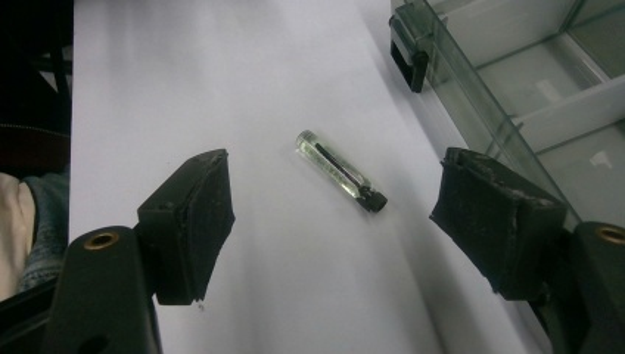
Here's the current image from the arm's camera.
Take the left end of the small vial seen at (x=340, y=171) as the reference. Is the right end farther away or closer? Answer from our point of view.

Closer.

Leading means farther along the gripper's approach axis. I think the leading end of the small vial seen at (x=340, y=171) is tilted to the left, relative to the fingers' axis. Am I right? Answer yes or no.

Yes.

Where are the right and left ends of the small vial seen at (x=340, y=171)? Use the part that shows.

(x=382, y=207) and (x=299, y=135)

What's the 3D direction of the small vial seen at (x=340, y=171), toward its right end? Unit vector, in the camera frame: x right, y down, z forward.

(0.66, 0.62, -0.43)

